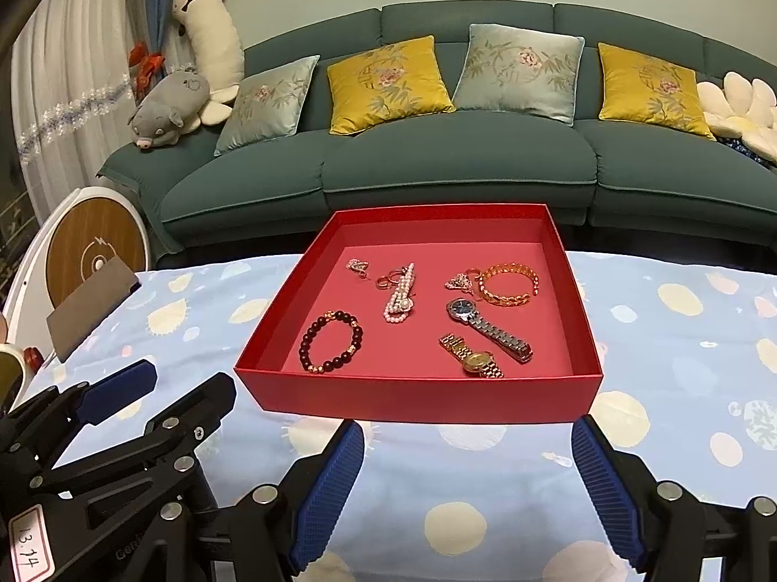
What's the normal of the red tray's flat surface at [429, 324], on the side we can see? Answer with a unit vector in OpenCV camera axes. [-0.17, -0.79, -0.59]
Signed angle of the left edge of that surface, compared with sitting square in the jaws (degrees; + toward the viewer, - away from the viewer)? -2
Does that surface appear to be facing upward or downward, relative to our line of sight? up
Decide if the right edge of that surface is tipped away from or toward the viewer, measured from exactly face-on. toward
